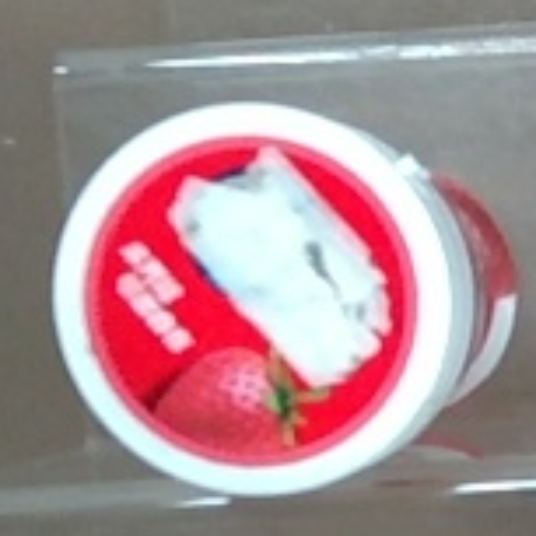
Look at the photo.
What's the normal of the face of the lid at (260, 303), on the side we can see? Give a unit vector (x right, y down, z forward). [-0.28, 0.00, -0.96]
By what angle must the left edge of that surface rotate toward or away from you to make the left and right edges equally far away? turn it toward me by 17 deg
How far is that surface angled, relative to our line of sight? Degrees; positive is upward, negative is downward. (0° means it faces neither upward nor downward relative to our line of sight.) -2
